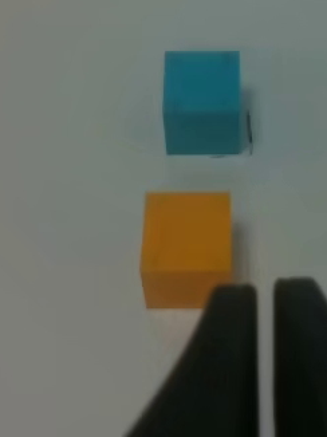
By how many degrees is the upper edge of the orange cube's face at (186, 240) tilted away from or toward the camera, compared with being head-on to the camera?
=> away by 27 degrees
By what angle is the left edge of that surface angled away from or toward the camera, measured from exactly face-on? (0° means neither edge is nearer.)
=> away by 6 degrees
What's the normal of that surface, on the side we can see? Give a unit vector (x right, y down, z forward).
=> [-0.11, -0.48, -0.87]
